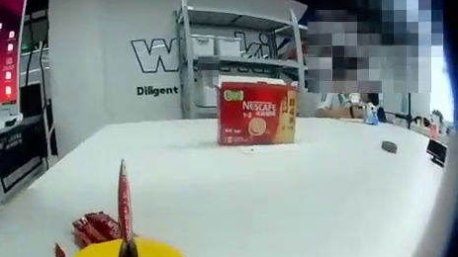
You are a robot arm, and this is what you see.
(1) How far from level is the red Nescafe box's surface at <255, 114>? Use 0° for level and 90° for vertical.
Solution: 89°.
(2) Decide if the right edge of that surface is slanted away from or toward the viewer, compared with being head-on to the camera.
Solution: Away from the viewer.
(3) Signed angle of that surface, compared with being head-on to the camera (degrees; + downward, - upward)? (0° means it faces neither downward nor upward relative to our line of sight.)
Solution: 8
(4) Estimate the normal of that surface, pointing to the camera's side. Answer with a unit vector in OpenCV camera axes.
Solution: [0.25, 0.19, -0.95]
